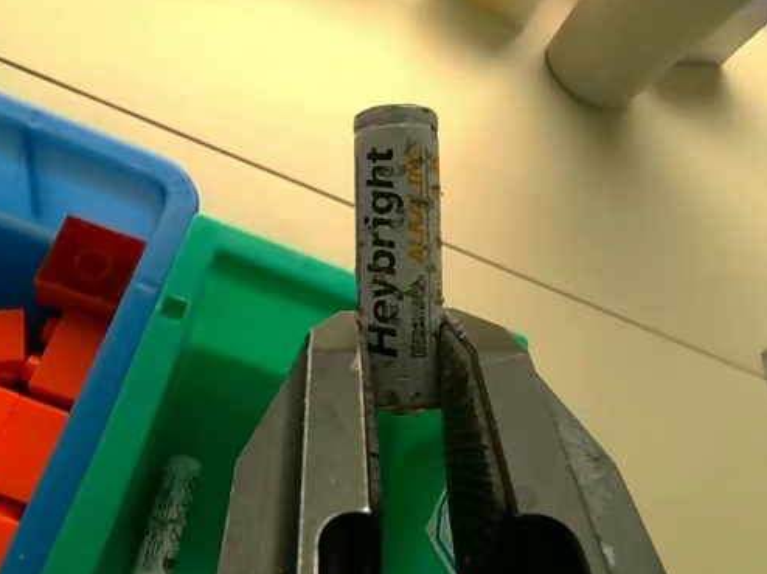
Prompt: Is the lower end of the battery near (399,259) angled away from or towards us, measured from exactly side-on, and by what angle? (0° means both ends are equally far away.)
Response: Towards by 6 degrees.

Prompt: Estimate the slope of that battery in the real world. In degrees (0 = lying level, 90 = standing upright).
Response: 22 degrees.

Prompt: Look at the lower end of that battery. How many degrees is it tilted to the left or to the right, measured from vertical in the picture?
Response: Right by 2 degrees.

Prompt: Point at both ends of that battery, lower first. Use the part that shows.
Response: (405,410) and (393,105)

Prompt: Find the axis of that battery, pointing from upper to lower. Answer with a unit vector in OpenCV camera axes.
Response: [0.04, 1.00, -0.06]

